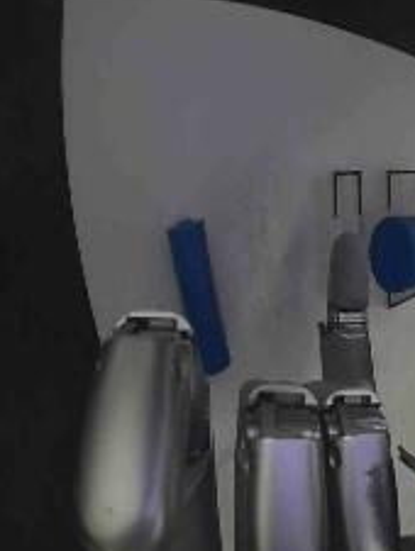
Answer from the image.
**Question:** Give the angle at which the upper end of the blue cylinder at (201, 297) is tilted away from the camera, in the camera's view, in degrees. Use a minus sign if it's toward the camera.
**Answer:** -16

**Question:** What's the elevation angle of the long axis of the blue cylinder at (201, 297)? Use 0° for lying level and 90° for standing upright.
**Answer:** 0°

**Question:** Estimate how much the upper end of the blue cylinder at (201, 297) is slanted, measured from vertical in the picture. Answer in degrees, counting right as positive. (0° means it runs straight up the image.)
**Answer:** -15

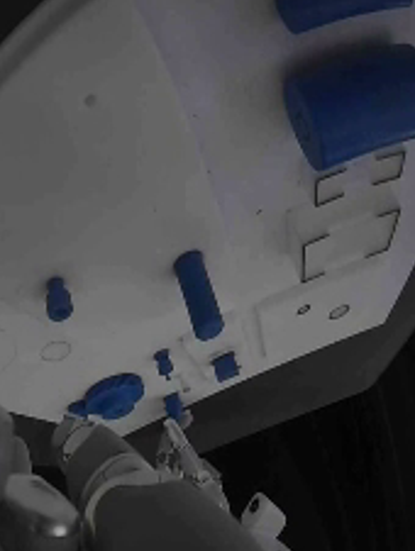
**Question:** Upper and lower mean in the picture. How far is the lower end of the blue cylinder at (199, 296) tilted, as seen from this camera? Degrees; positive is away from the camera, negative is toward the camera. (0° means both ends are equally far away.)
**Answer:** -26

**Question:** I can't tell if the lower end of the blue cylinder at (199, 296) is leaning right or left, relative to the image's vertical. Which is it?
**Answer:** right

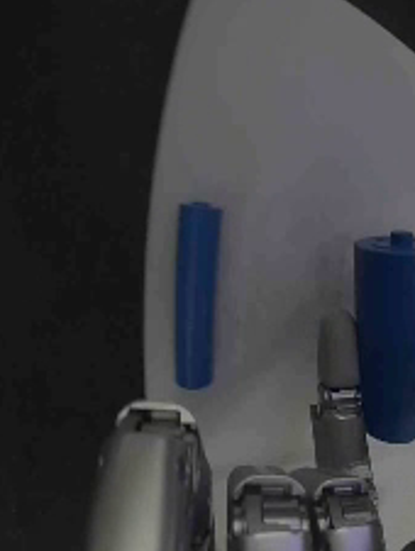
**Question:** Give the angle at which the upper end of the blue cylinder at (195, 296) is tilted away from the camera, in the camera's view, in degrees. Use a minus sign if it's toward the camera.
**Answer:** -9

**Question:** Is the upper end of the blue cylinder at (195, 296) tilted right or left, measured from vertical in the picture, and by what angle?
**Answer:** 2° right

